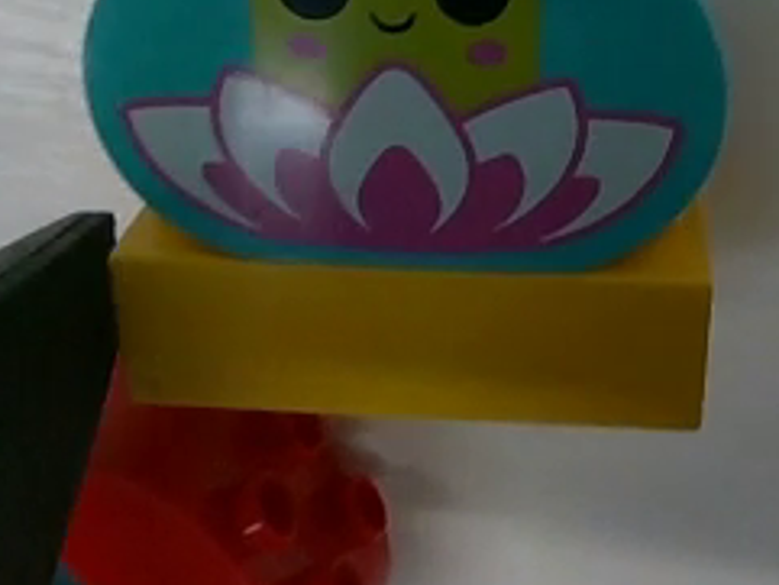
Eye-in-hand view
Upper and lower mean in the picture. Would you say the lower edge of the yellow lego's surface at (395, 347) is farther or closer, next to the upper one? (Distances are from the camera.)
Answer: Farther.
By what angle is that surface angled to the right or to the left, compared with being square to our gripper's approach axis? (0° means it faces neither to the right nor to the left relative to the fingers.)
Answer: To the left by 4°.
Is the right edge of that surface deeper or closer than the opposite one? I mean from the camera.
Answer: Closer.
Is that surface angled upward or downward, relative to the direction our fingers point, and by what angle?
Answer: Upward by 26°.
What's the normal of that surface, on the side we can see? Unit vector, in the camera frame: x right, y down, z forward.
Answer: [-0.15, 0.55, -0.82]
